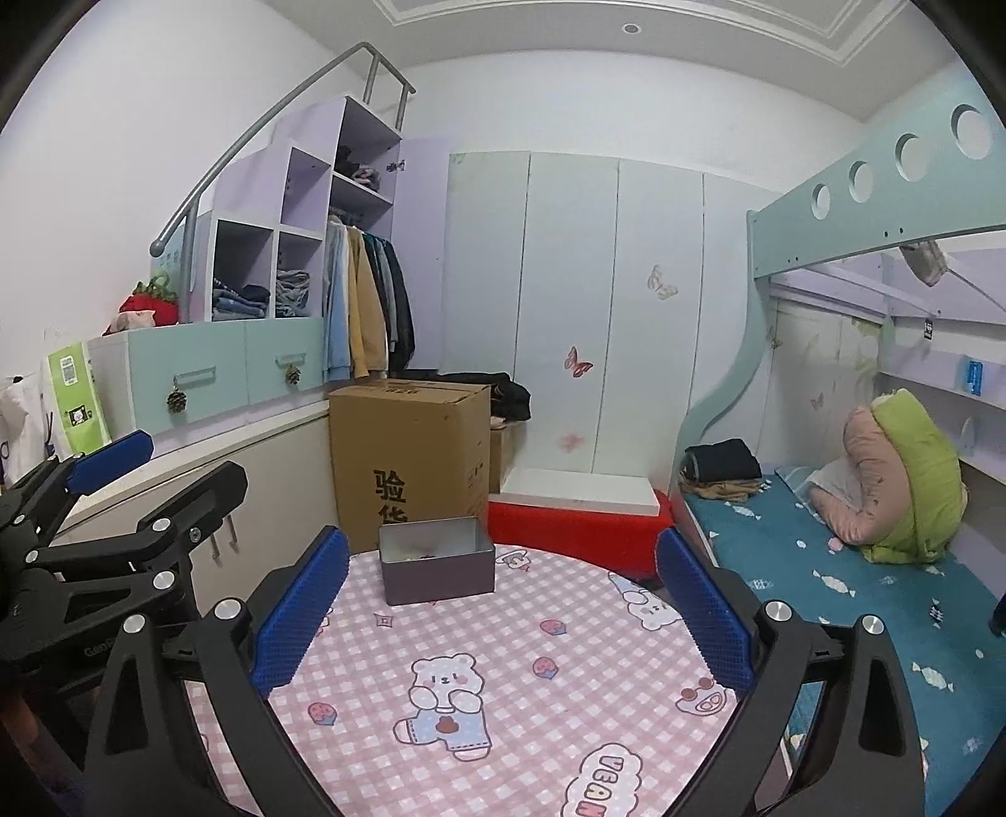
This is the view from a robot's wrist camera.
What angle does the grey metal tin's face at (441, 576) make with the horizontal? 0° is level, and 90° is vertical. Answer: 89°
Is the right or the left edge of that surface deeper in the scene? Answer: right
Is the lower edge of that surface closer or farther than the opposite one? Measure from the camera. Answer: farther
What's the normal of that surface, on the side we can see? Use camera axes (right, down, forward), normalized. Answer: x=0.33, y=0.20, z=-0.92
